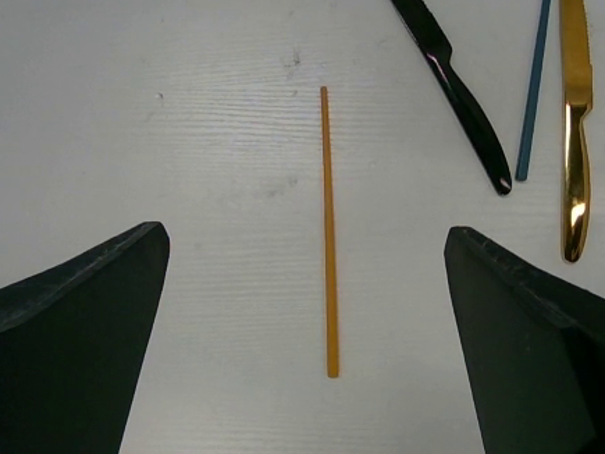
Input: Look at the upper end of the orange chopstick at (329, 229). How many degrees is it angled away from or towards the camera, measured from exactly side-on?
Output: Away by 1 degree.
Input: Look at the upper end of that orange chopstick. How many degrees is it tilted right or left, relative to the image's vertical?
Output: Left by 2 degrees.
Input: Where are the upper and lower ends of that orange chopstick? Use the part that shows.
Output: (324, 86) and (334, 378)
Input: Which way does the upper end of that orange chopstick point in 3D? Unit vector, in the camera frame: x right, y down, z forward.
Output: x=-0.03, y=-1.00, z=0.03
